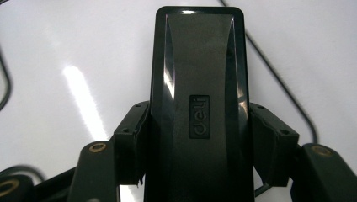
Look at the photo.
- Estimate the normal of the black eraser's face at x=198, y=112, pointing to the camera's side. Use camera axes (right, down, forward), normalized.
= x=-0.04, y=-0.25, z=-0.97
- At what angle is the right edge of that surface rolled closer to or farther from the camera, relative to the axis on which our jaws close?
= closer to the camera by 3 degrees
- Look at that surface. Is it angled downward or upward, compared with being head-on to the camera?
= upward
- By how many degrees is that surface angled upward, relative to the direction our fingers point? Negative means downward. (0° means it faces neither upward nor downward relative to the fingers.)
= 33
